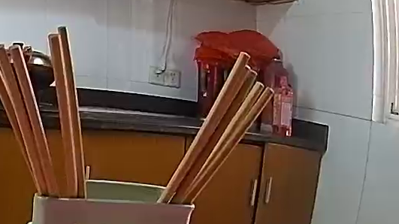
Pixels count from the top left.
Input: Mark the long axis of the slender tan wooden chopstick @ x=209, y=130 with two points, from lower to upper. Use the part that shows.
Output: x=163, y=204 and x=250, y=56
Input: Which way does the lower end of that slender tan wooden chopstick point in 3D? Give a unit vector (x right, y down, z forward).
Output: x=-0.52, y=0.85, z=0.14
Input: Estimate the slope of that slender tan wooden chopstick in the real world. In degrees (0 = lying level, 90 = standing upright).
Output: 65°.
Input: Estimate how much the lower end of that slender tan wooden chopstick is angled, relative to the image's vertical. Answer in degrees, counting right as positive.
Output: -30
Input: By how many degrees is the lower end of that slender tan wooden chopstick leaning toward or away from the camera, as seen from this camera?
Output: 10° away from the camera.
